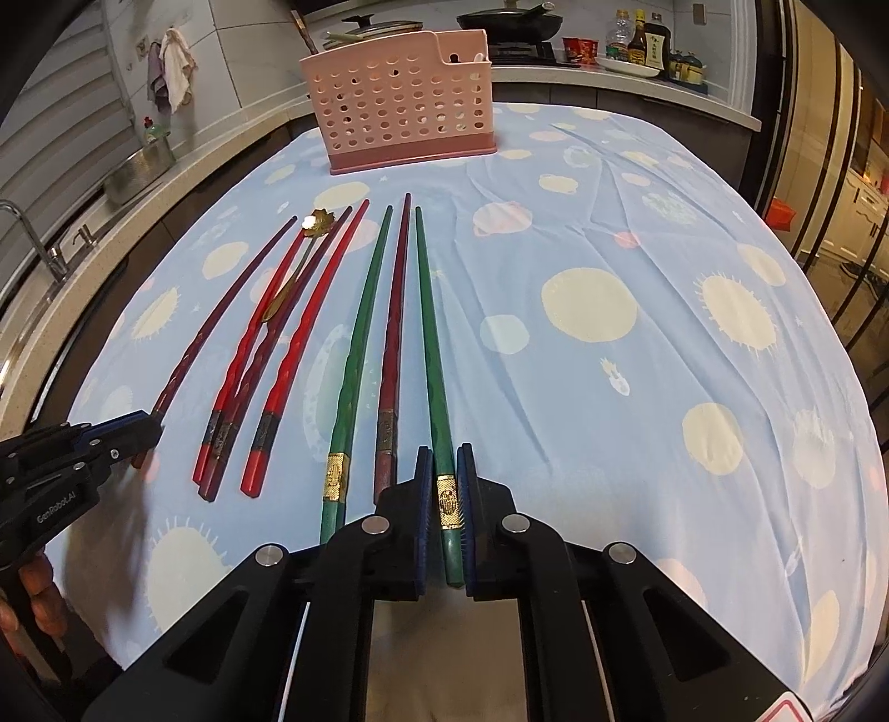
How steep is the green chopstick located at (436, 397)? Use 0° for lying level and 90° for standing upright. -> 2 deg
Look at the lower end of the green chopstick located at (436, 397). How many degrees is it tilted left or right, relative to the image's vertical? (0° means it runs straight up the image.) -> 6 deg right
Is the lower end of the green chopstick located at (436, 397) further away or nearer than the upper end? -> nearer
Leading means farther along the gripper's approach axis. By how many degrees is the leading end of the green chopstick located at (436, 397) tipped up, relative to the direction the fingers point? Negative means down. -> 37
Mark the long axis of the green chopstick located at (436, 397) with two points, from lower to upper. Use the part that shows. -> (457, 586) and (418, 206)
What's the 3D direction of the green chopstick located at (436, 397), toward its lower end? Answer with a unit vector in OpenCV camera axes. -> [0.10, 0.76, -0.64]
